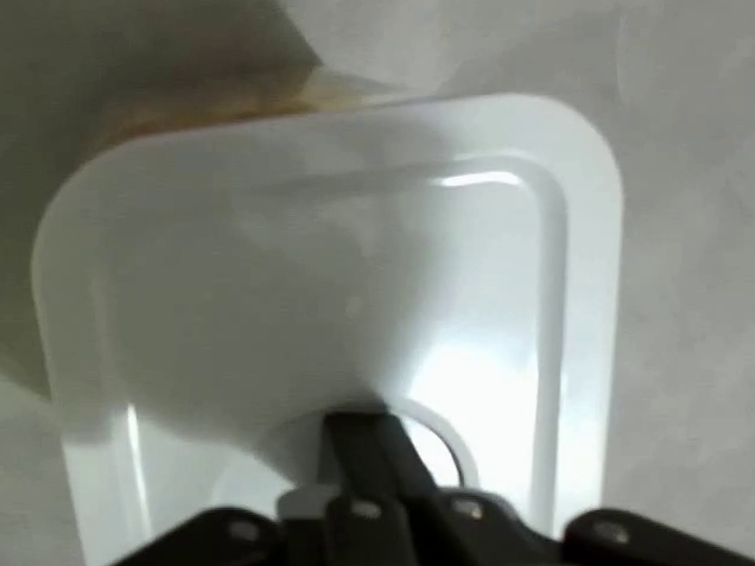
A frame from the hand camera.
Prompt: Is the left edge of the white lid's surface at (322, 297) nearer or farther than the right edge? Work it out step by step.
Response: Normal (right, down, forward): (0.23, 0.27, -0.94)
Result: Nearer

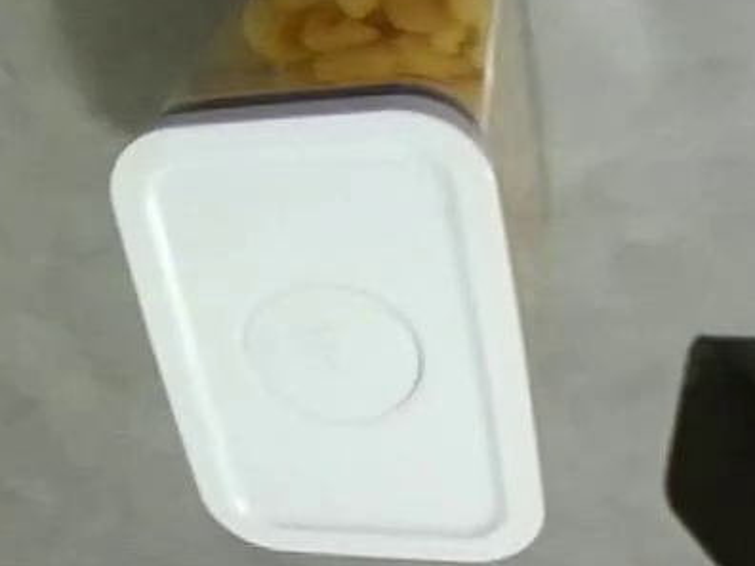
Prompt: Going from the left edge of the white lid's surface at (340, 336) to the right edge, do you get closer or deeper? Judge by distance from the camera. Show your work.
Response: Normal (right, down, forward): (-0.14, 0.56, -0.81)
Result: Closer

